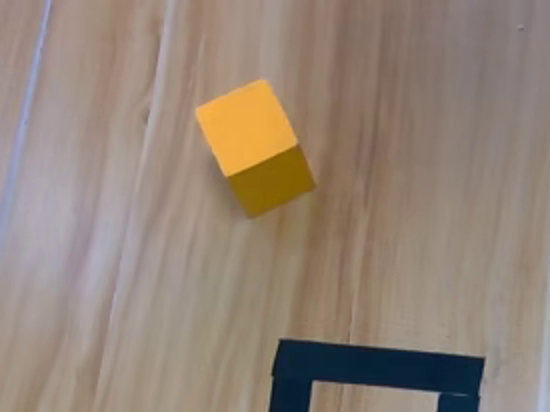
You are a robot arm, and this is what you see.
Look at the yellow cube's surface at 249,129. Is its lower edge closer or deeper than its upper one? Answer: Closer
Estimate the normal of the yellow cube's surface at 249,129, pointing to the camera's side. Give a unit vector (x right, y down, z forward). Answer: [-0.22, -0.48, -0.85]
